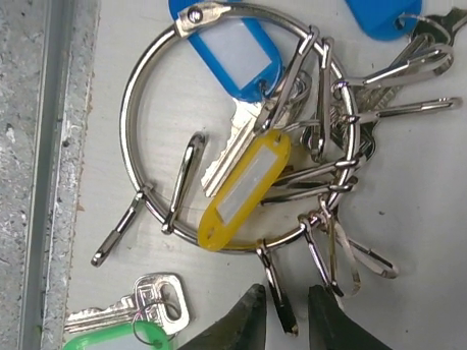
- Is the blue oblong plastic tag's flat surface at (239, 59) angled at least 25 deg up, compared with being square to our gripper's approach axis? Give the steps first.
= Normal (right, down, forward): x=-0.21, y=-0.01, z=-0.98
Fingers: x=0.10, y=-0.65, z=0.76
Result: Yes
